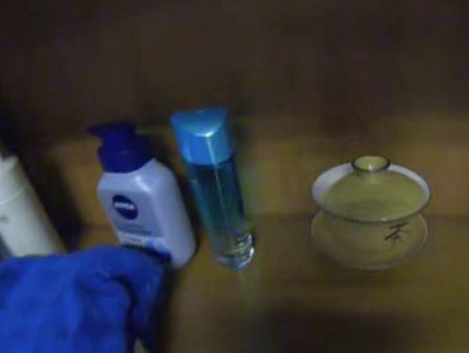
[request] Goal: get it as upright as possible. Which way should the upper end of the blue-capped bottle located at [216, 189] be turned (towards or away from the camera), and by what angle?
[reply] Turn it 4° away from the camera
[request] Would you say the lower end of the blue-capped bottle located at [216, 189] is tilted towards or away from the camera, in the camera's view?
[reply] Away
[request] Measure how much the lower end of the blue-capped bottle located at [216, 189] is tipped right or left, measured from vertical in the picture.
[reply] 16° right
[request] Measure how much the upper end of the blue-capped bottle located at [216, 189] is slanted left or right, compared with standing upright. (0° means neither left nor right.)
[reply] 0°
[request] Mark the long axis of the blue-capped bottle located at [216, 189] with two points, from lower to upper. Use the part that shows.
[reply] [239, 269] and [195, 109]
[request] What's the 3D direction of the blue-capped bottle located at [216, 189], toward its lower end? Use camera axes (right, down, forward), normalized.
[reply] (0.17, 0.81, 0.56)
